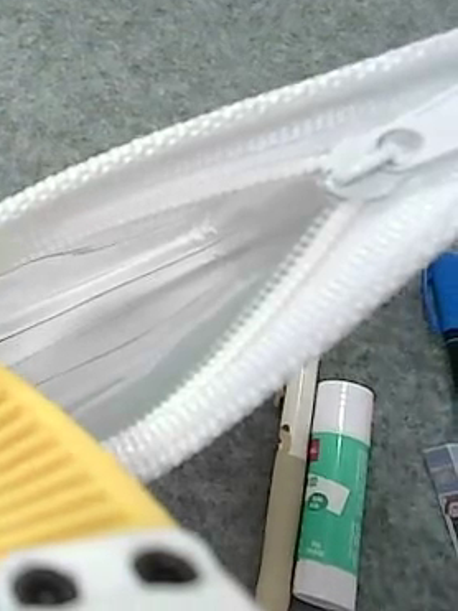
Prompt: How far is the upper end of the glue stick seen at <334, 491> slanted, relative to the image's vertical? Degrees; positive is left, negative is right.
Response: -6

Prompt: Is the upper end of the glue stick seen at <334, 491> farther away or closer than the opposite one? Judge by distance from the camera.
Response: farther away

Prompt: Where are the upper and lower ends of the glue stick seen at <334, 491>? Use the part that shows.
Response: <345, 380> and <322, 609>

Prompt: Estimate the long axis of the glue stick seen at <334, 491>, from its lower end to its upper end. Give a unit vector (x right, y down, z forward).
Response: x=0.16, y=-0.89, z=0.42

